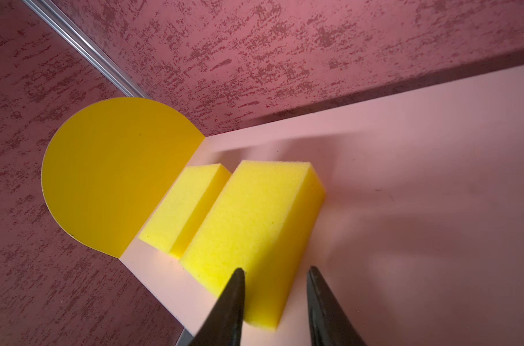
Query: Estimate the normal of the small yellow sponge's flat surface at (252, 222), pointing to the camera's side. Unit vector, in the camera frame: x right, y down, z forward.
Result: [-0.53, -0.57, -0.63]
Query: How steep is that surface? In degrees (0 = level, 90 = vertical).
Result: 3°.
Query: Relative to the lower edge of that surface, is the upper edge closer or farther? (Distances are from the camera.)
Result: Farther.
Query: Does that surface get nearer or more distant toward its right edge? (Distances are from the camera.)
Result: Nearer.
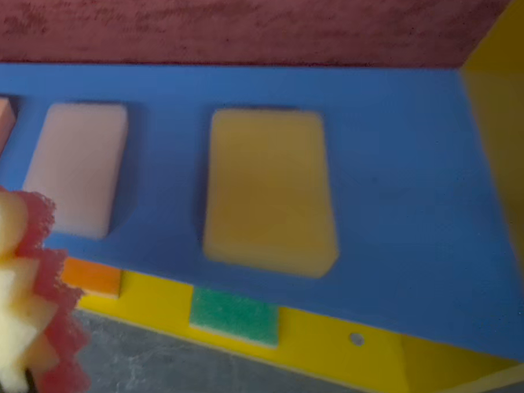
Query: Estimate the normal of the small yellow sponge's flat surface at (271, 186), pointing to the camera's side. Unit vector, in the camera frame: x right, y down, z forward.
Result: [0.16, -0.53, -0.83]
